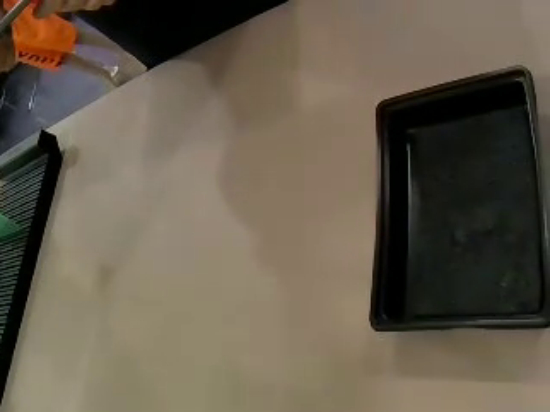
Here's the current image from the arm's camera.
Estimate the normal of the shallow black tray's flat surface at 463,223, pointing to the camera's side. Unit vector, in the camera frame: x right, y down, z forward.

x=-0.65, y=-0.42, z=-0.63

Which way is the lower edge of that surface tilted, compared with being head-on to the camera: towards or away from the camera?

towards the camera

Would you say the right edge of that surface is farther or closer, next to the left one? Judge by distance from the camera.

closer

